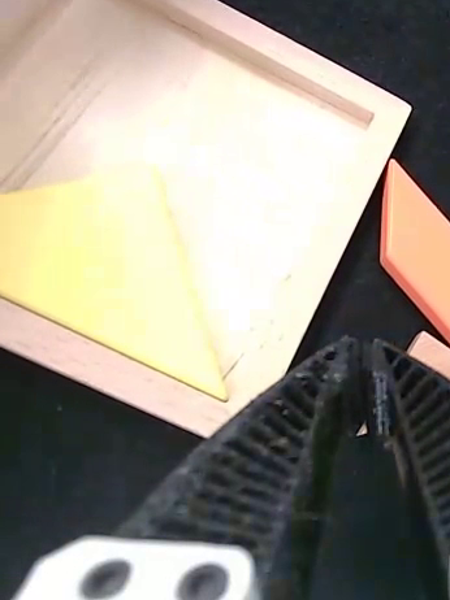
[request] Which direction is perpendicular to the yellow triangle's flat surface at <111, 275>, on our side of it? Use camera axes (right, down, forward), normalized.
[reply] [0.00, -0.28, -0.96]
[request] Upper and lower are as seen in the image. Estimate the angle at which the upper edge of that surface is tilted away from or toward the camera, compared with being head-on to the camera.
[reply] Away by 19 degrees
